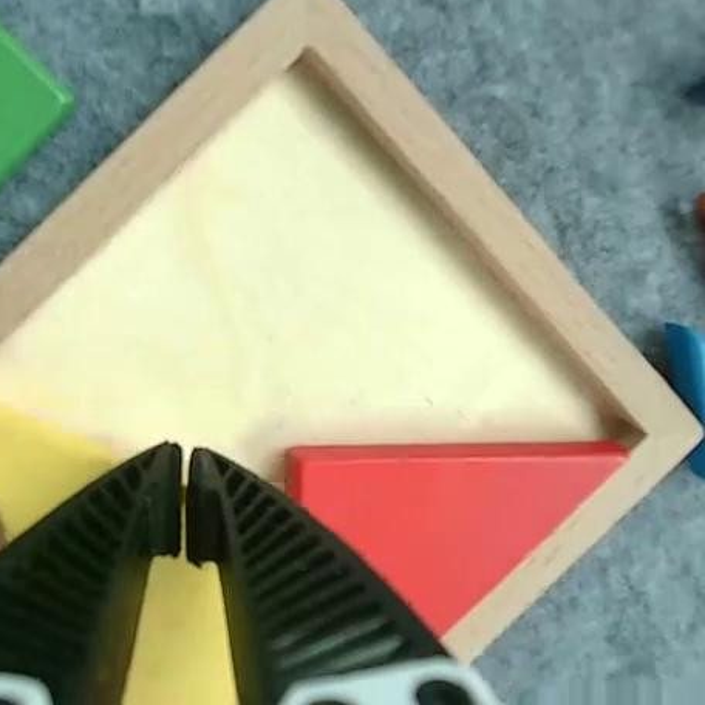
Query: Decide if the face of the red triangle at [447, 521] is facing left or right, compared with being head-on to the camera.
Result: Right.
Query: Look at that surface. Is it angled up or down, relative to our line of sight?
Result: Down.
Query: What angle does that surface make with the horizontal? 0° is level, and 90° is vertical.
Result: 4°.
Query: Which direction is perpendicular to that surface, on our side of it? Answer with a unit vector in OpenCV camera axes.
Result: (0.32, 0.25, -0.91)
